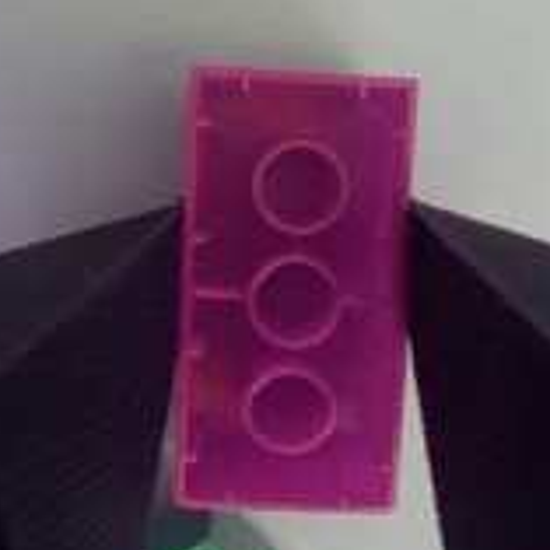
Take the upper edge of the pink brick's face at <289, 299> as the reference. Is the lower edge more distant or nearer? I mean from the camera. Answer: more distant
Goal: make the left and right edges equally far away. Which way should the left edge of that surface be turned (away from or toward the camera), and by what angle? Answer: turn it 2 degrees toward the camera
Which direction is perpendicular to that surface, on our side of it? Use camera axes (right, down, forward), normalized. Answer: [-0.05, 0.20, -0.98]
